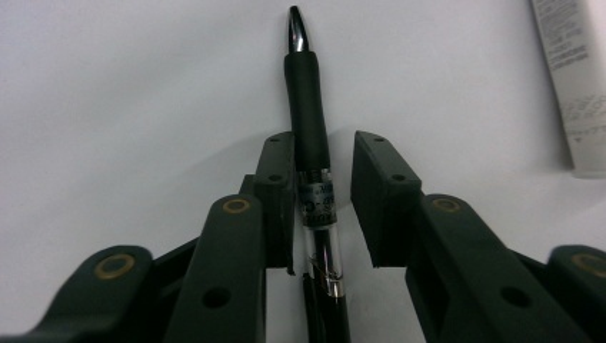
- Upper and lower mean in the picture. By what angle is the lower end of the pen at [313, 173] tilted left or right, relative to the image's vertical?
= 6 deg right
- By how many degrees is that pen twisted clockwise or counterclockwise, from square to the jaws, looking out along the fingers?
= 7 deg counterclockwise
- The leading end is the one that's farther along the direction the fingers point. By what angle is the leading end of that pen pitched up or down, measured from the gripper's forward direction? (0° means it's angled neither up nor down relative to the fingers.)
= 74 deg up
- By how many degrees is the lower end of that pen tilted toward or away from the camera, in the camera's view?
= 3 deg away from the camera
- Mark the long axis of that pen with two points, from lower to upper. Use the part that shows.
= [332, 342] and [295, 6]
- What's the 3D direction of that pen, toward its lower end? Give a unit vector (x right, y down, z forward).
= [0.11, 0.99, 0.03]
